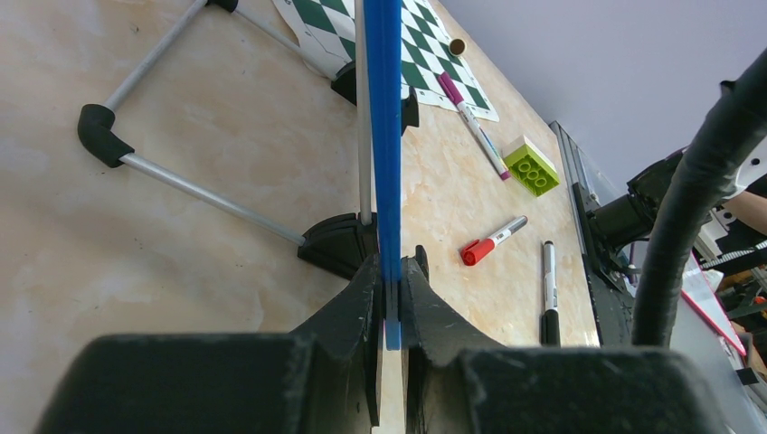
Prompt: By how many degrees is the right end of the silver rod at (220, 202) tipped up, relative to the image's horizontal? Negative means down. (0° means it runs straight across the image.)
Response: -25

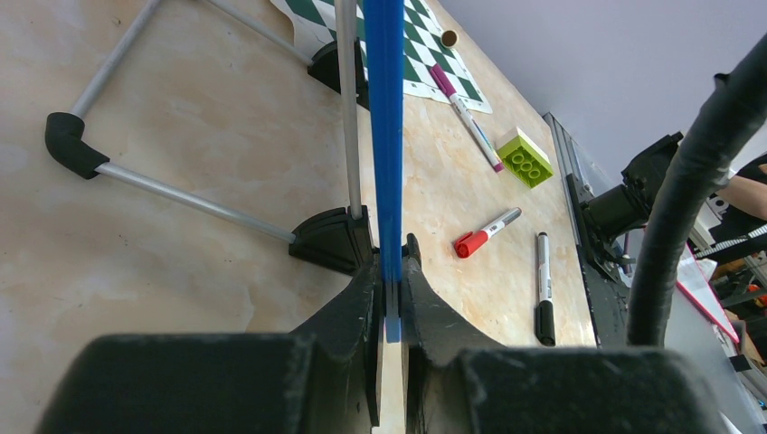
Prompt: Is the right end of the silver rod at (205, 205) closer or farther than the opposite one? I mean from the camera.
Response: farther

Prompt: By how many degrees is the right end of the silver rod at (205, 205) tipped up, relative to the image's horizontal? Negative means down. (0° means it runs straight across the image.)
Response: -20

